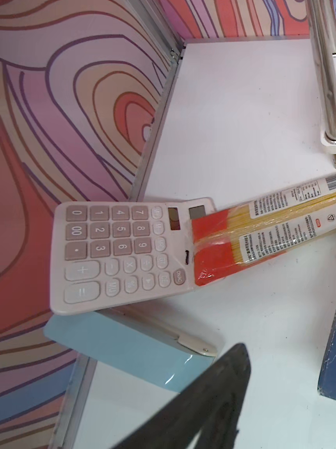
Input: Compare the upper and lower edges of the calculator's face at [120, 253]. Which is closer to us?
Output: lower
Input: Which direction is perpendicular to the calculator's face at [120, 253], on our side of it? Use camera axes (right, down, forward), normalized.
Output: x=0.14, y=-0.52, z=-0.84
